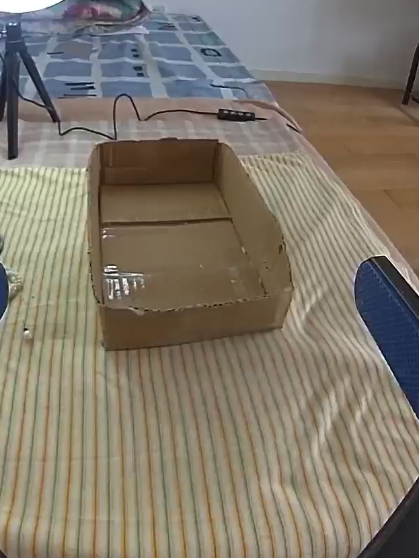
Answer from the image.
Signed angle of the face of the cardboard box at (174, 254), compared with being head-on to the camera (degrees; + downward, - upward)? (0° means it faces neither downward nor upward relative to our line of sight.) -47
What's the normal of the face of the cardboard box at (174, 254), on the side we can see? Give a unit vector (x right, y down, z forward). [0.10, -0.69, -0.72]
